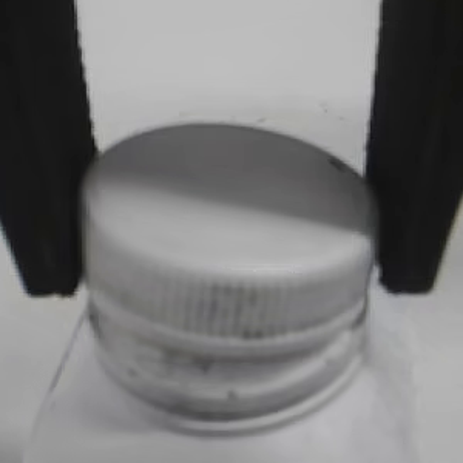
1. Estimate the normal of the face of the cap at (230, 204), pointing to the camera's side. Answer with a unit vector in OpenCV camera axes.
(0.06, -0.76, -0.65)
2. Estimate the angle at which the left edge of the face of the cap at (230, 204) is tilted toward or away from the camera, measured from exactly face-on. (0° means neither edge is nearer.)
5 degrees toward
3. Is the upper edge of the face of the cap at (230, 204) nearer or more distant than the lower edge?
More distant
